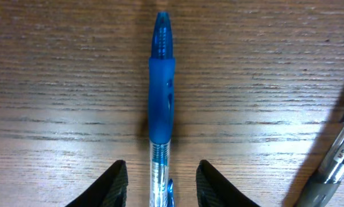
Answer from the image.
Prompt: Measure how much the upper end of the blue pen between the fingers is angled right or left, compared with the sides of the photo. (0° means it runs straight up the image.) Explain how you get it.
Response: Ends: upper (163, 11); lower (157, 206)
Result: right by 2°

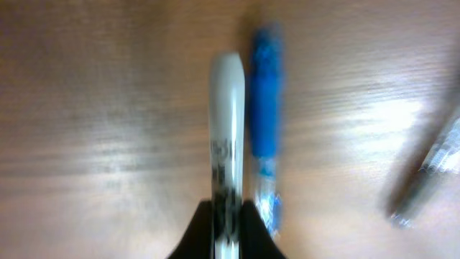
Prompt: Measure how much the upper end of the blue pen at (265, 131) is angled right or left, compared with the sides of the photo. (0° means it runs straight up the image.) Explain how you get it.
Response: Ends: upper (266, 26); lower (264, 235)
Result: right by 1°

